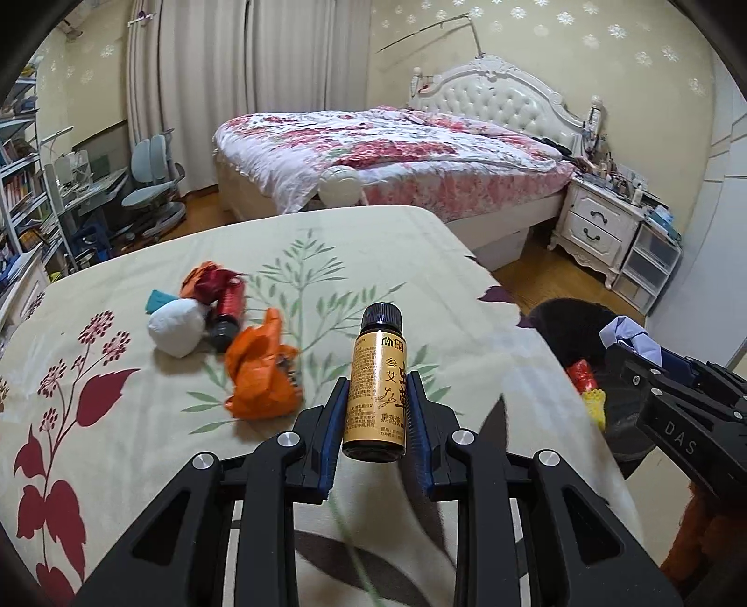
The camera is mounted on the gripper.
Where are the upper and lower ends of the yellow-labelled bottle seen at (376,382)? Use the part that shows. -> (382,302) and (371,461)
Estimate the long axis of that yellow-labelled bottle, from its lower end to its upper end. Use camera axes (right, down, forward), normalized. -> (0.07, -0.72, 0.69)
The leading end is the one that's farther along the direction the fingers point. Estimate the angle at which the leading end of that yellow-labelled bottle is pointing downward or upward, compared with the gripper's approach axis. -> 33 deg up
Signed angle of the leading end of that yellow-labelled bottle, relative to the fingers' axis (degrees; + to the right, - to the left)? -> 5
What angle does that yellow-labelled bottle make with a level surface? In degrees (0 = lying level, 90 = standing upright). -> 5 deg
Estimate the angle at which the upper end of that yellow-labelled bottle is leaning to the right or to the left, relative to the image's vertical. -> 4 deg right
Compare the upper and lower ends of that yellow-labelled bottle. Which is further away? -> upper
